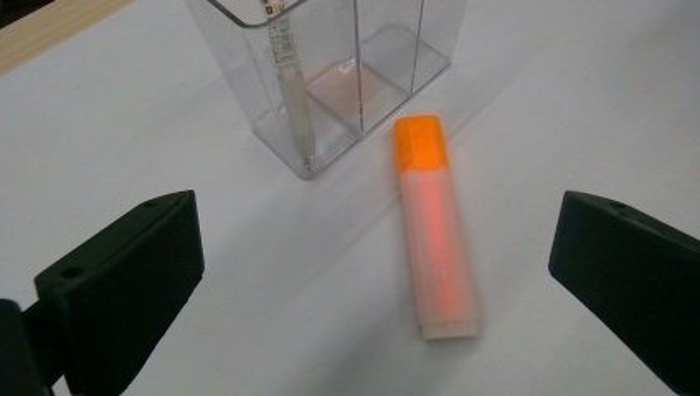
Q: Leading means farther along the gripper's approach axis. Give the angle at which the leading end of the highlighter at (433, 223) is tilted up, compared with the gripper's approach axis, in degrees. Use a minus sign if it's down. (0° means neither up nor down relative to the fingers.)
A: 48
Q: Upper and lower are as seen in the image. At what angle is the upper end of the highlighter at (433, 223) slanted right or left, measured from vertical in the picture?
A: left by 9°
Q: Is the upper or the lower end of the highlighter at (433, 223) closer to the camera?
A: the lower end
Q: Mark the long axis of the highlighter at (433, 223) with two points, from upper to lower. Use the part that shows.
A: (416, 115) and (451, 337)
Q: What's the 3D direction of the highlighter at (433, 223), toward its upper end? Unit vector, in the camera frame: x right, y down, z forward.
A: x=-0.05, y=-0.91, z=0.42
